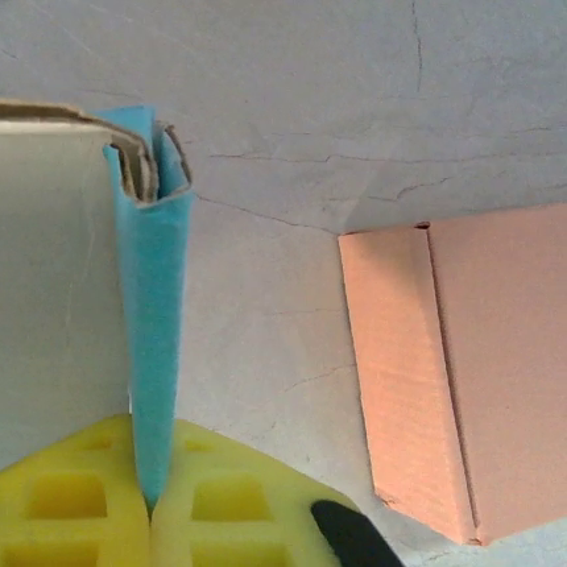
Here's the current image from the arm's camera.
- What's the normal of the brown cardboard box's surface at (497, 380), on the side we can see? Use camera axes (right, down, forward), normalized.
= [0.48, -0.01, -0.88]
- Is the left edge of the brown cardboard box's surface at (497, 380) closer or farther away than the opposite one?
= closer
